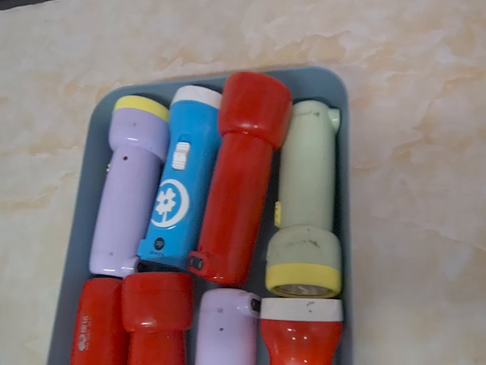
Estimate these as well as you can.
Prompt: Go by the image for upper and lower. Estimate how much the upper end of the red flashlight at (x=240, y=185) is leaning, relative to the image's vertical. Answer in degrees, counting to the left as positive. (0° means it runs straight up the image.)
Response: -13

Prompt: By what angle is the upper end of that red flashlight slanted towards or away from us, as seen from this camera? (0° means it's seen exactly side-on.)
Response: 14° away from us

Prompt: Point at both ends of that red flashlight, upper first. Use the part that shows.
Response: (x=266, y=75) and (x=217, y=284)

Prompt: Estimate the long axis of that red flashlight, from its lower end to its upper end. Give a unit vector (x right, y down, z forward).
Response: (0.25, -0.94, 0.23)

